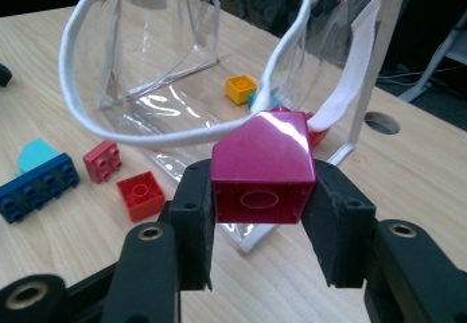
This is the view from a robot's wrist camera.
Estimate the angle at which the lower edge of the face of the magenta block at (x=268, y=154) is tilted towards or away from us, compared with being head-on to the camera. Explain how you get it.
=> Normal (right, down, forward): (-0.01, -0.51, -0.86)
Result: towards us by 32°
